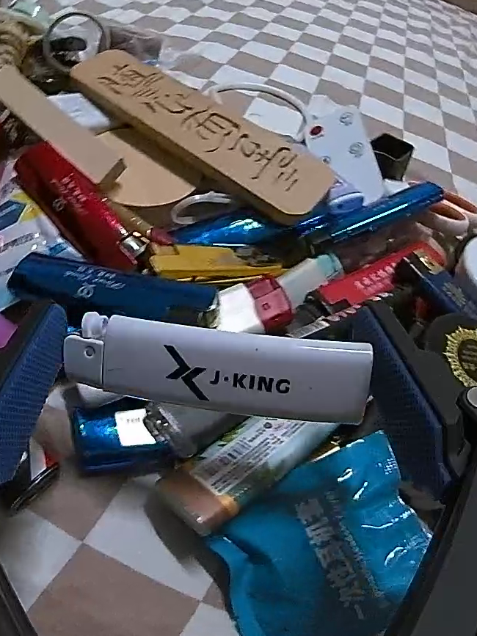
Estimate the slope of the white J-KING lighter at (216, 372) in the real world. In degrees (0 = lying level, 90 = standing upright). 13°
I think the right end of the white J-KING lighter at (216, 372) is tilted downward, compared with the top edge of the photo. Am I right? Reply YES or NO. YES
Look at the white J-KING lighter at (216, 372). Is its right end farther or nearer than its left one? nearer
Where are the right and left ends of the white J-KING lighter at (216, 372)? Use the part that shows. (370, 389) and (64, 340)
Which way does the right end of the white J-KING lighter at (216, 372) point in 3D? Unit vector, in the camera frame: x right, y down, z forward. (0.98, 0.14, -0.10)
